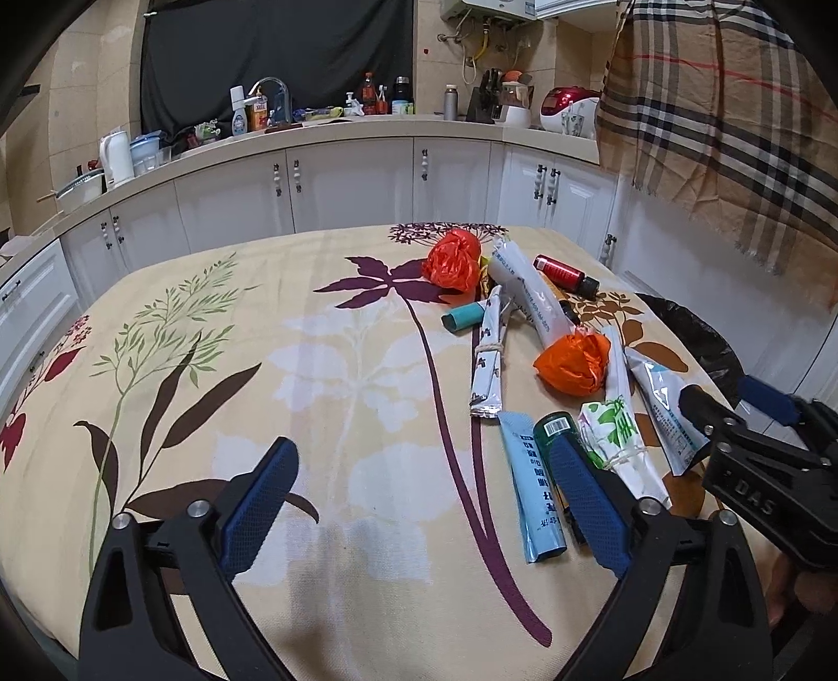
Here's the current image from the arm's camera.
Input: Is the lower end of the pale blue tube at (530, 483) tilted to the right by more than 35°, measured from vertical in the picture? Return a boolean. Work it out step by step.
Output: Ends: lower (548, 558); upper (509, 408)
Result: False
